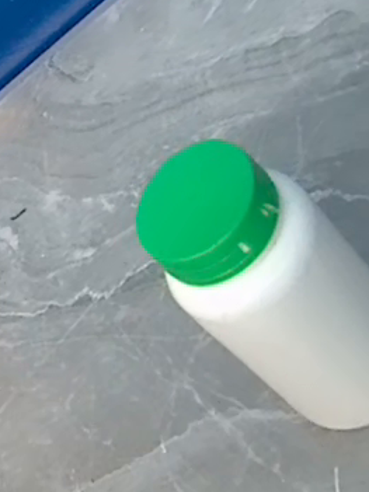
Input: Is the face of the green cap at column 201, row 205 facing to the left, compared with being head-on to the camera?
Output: Yes
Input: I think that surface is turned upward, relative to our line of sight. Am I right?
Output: Yes
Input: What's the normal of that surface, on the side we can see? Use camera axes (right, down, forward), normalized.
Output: [-0.52, -0.44, -0.73]
